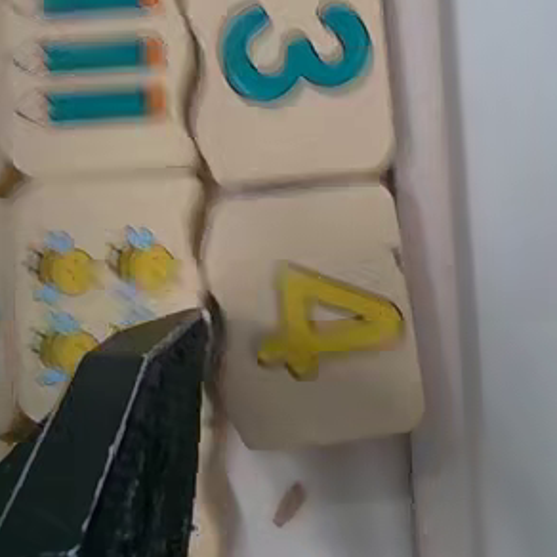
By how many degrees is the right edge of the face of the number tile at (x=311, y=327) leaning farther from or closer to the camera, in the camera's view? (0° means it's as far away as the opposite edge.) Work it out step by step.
Normal (right, down, forward): (-0.06, -0.02, -1.00)
Result: 1° closer to the camera.
